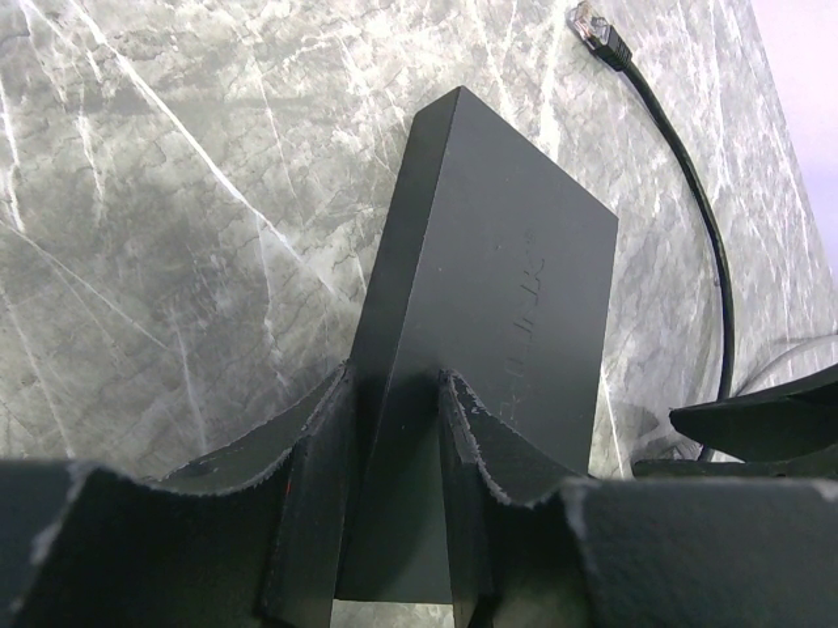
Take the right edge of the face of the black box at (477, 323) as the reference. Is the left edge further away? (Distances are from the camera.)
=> no
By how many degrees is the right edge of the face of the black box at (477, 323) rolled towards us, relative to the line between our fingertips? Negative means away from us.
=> -38
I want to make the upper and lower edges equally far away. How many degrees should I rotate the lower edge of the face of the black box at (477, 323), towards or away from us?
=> turn it away from us by 5 degrees
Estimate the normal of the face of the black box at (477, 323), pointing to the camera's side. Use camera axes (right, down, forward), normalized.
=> (0.61, -0.07, -0.79)
